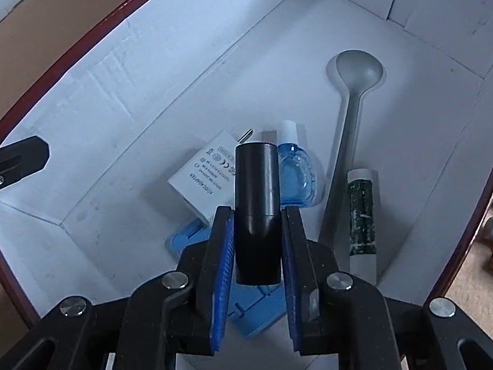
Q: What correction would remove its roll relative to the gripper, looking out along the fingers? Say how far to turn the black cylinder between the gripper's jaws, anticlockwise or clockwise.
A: 0 degrees
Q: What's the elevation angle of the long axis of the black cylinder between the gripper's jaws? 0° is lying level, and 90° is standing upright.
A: 10 degrees
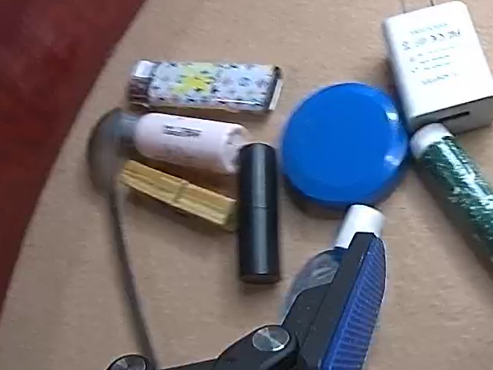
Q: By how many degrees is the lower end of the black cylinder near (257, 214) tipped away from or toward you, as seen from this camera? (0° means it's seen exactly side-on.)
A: 18 degrees toward
